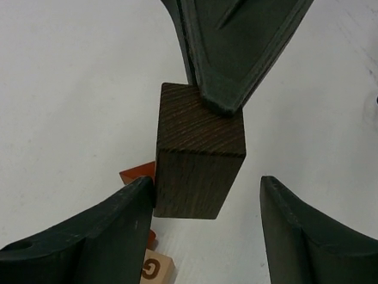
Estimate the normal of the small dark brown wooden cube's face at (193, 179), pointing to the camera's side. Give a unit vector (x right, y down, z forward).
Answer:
[-0.02, 0.81, -0.58]
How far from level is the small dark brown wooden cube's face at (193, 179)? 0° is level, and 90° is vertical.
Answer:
90 degrees
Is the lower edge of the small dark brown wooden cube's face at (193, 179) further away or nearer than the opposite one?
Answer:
Further away
